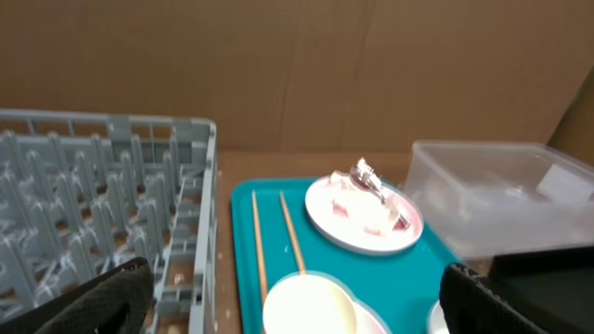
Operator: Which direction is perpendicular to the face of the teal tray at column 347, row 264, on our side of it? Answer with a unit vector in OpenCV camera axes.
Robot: (0.14, -0.86, -0.49)
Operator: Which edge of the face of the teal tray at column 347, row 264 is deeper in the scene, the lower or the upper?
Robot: upper
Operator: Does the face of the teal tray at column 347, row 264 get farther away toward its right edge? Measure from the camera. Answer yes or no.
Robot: yes
